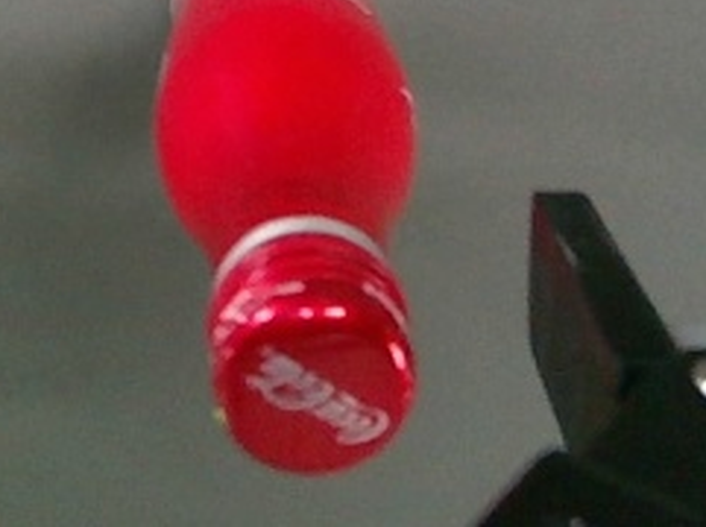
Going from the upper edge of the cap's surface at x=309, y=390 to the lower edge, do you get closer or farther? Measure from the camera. farther
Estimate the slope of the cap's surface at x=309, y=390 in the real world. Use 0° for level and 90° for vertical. 5°
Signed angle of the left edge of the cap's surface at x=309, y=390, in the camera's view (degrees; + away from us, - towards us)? -7
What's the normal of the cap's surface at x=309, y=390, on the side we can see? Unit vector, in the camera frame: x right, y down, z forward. (0.12, 0.57, -0.81)
